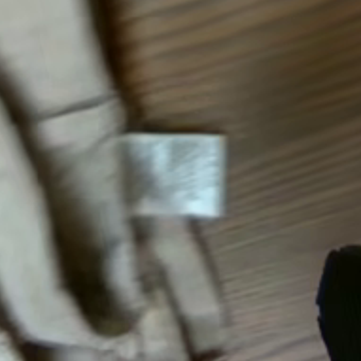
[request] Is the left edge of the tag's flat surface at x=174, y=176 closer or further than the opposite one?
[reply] Further.
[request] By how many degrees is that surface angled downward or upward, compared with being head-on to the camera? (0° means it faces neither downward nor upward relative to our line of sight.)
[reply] 23 deg down.
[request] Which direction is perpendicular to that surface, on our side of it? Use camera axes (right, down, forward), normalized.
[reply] [-0.12, 0.39, -0.91]
